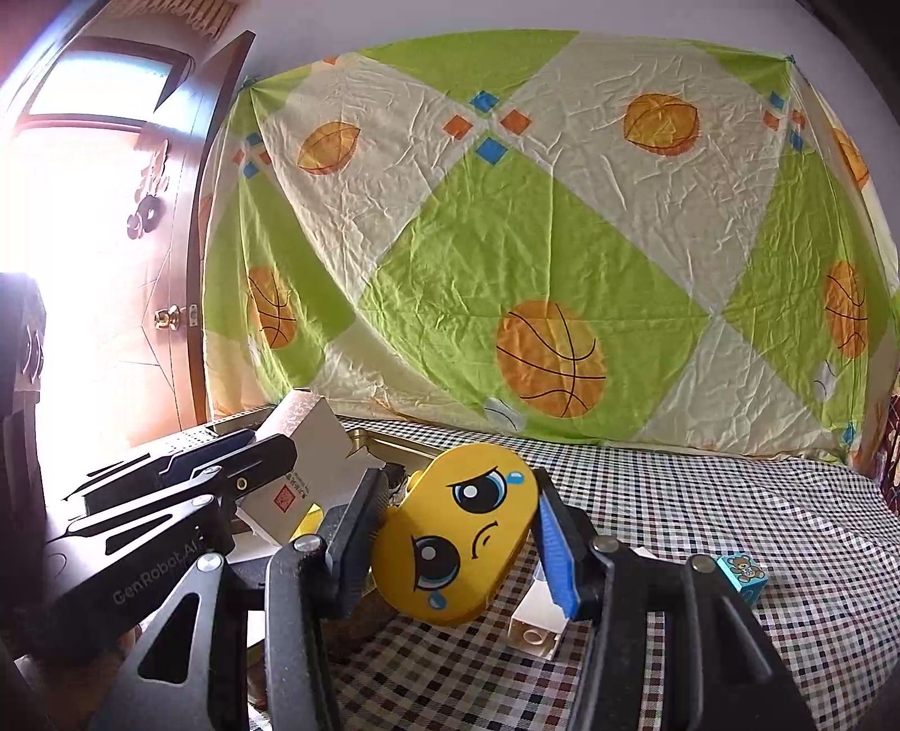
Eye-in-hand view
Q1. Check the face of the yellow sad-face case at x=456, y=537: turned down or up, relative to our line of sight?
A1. Up.

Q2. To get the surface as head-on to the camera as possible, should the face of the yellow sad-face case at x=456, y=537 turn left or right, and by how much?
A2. Turn it 4 deg right.

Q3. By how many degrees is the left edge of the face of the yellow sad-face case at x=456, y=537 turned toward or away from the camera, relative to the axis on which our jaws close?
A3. 4 deg away from the camera.

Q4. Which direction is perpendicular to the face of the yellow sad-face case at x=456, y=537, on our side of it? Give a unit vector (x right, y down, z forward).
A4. (-0.08, -0.70, -0.71)

